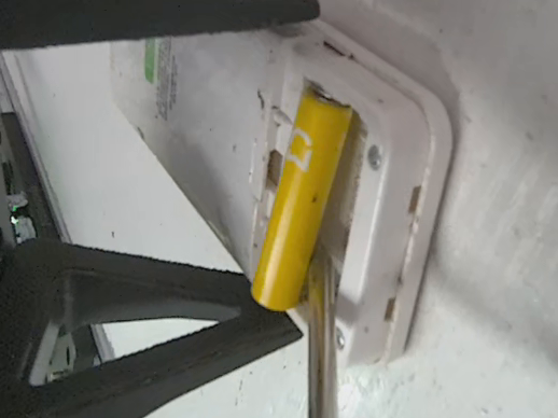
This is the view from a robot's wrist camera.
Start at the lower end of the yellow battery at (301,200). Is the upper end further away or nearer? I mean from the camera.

nearer

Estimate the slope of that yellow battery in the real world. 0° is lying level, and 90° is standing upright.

8°

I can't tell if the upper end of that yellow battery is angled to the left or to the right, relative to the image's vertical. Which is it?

to the right

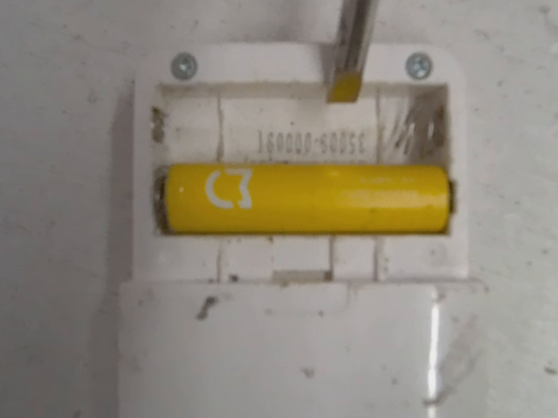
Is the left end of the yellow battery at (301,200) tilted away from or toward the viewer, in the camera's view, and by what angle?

0°

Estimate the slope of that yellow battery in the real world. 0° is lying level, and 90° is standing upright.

4°

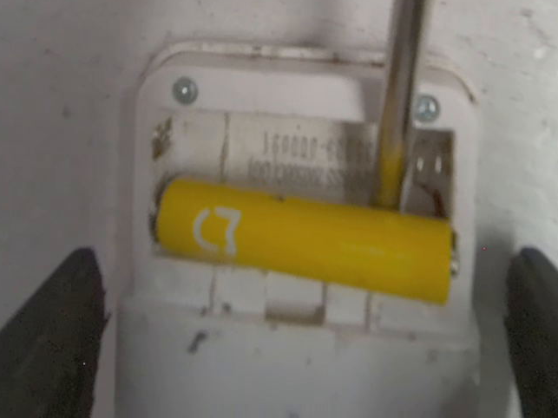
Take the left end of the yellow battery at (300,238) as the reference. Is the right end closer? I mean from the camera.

yes

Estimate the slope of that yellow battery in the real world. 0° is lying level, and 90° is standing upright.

5°

